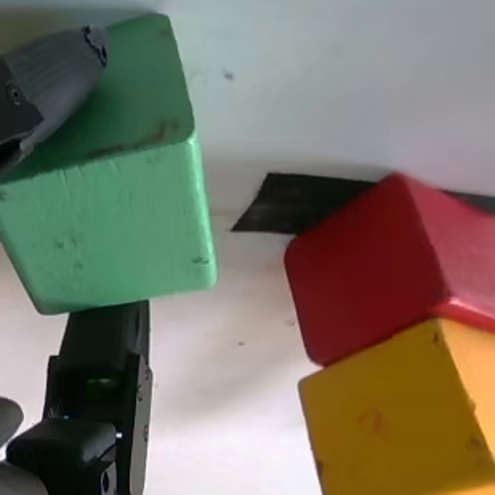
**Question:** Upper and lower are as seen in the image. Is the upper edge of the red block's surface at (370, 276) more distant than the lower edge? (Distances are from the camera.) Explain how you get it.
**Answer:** Normal (right, down, forward): [-0.72, -0.28, -0.63]
Result: yes

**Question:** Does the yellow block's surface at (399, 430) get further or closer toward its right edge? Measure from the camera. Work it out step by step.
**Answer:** Normal (right, down, forward): [-0.72, -0.22, -0.66]
Result: closer

